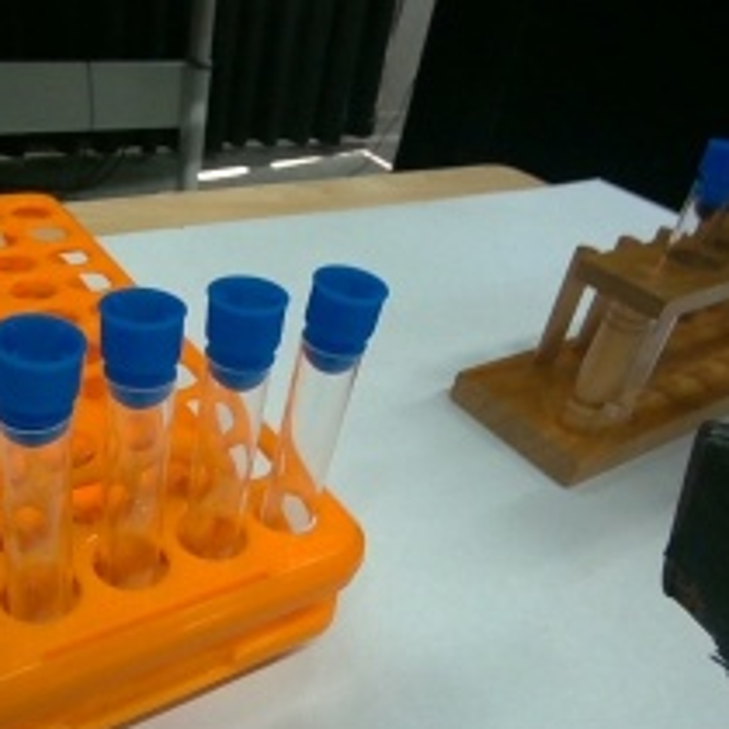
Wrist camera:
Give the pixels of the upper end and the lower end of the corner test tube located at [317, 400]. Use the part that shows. [353, 267] and [282, 530]
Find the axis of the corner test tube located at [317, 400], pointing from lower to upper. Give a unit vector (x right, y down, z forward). x=0.24, y=-0.79, z=-0.56
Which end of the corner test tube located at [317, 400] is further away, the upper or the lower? lower
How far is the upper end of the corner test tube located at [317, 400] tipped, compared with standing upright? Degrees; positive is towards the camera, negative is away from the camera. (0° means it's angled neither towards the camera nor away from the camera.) 3
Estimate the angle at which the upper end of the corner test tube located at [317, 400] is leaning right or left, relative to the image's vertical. right by 15 deg
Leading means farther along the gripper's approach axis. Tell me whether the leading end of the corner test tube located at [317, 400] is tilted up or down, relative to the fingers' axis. down
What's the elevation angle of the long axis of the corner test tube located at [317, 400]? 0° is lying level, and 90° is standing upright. 86 deg
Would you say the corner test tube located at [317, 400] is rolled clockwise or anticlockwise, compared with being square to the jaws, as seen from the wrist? clockwise
